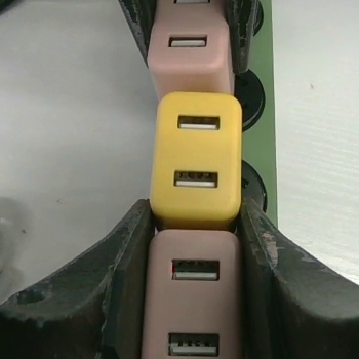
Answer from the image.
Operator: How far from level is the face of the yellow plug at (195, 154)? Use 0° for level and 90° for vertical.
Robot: 4°.
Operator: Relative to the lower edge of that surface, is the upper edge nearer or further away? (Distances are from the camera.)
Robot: Further away.
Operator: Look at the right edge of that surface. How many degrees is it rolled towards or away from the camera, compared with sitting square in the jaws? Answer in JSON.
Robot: {"direction": "towards", "degrees": 1}
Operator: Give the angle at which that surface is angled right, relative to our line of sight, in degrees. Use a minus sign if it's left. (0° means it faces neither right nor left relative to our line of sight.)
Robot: -2
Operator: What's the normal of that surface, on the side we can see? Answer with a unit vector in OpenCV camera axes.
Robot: [-0.06, -0.34, -0.94]
